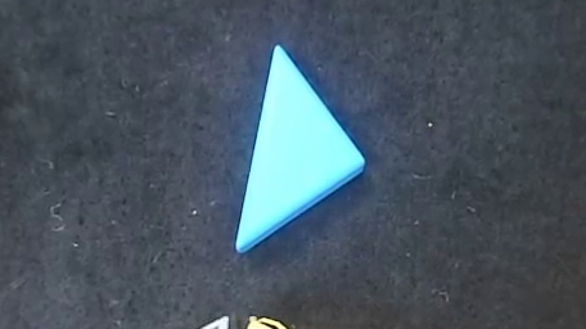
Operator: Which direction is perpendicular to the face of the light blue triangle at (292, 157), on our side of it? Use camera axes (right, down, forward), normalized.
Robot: [-0.05, -0.22, -0.97]
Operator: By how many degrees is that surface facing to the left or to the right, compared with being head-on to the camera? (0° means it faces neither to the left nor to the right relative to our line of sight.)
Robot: Left by 3°.
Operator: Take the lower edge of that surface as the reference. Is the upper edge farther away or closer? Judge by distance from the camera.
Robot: Farther away.
